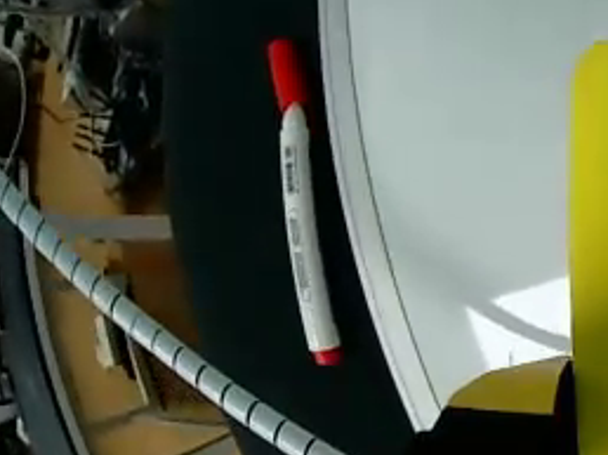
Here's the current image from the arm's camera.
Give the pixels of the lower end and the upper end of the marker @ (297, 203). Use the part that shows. (328, 365) and (293, 38)
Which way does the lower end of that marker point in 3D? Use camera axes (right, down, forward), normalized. x=0.12, y=0.99, z=-0.09
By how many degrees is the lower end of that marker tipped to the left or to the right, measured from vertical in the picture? Right by 6 degrees
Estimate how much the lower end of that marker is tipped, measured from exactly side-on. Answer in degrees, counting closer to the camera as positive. 8
